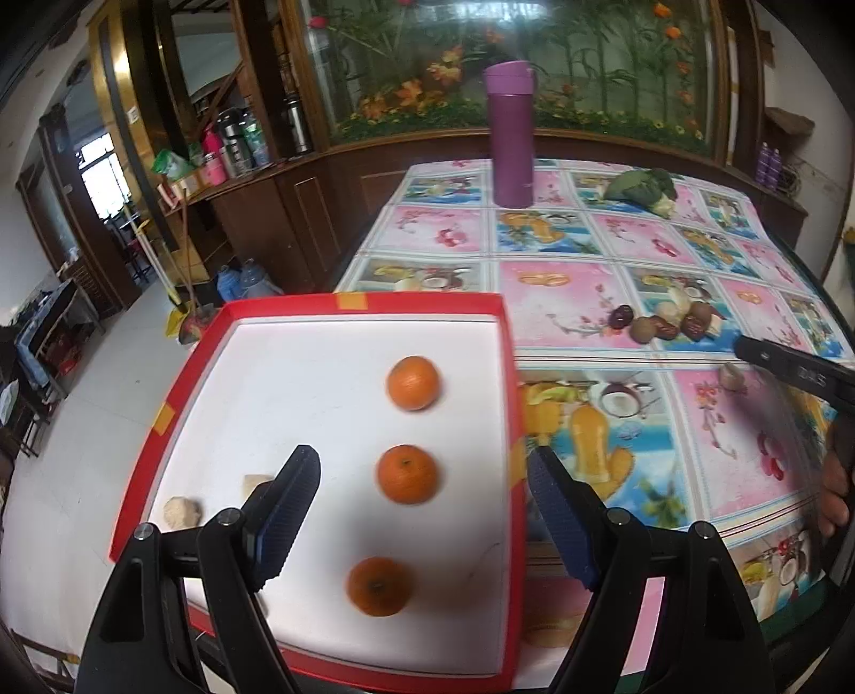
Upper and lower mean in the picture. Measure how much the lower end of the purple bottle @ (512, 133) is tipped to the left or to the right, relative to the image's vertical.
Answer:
Right by 4°.
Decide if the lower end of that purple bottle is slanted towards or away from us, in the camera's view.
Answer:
Away.
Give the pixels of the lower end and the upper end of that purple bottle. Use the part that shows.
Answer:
(515, 208) and (506, 60)
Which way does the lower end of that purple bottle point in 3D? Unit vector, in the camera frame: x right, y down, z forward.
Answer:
[0.14, 0.68, 0.72]
